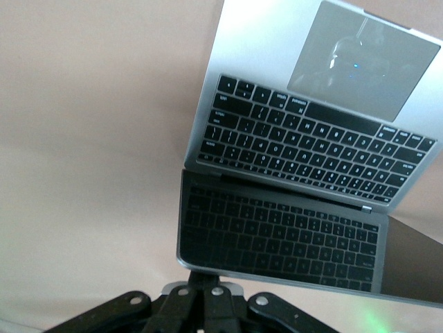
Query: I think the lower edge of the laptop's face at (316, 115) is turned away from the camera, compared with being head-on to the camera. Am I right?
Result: yes
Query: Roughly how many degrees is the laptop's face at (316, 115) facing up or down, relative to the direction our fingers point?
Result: down by 26°
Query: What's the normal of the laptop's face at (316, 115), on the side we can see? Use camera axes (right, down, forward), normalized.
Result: (0.05, 0.51, -0.86)
